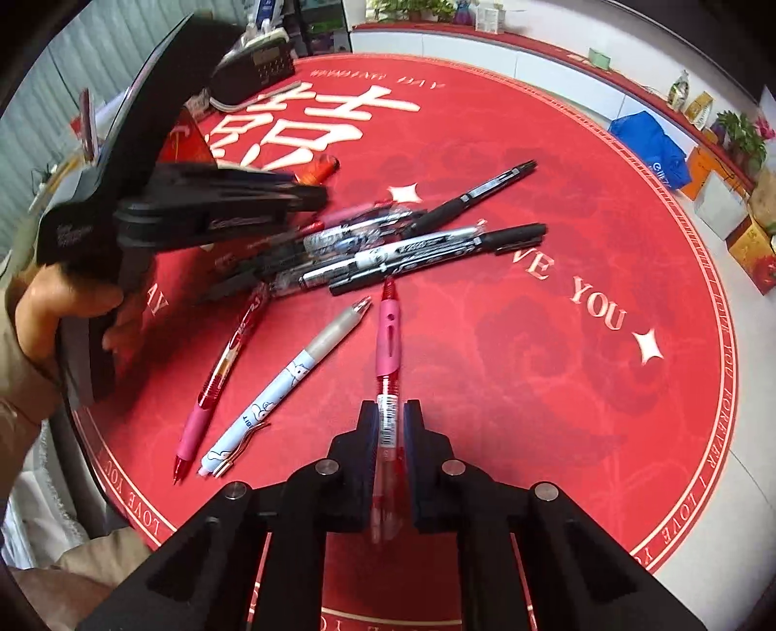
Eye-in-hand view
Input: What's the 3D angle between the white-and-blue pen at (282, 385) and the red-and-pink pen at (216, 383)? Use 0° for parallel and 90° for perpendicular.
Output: 19°.
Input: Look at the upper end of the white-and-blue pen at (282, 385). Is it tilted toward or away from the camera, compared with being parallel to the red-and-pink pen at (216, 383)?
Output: Toward.
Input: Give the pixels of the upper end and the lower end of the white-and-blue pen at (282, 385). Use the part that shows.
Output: (369, 297) and (201, 475)
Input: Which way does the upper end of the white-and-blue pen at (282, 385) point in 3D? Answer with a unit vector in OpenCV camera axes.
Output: (0.67, -0.69, 0.27)
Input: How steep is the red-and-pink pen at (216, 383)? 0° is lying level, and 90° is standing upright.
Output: 1°.
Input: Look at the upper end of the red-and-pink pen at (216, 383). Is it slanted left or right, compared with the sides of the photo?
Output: Right.
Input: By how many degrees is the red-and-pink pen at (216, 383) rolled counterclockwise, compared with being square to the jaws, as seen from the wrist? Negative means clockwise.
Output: -27
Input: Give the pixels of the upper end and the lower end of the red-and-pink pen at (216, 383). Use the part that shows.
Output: (269, 286) and (175, 484)
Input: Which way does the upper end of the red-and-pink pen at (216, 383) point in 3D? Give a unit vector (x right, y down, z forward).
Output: (0.39, -0.84, 0.38)
